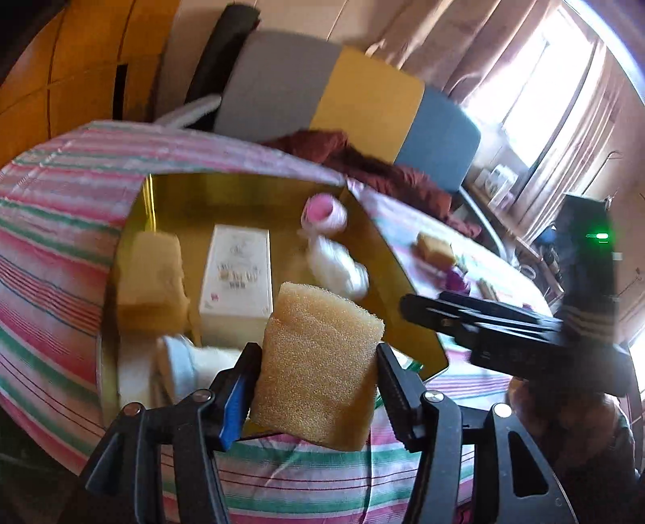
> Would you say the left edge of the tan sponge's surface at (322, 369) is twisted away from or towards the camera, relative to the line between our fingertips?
Towards
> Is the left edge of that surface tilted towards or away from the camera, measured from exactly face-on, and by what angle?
Towards by 15 deg
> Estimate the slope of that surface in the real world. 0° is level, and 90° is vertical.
14 deg
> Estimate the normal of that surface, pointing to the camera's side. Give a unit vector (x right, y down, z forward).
x=0.25, y=-0.51, z=-0.82
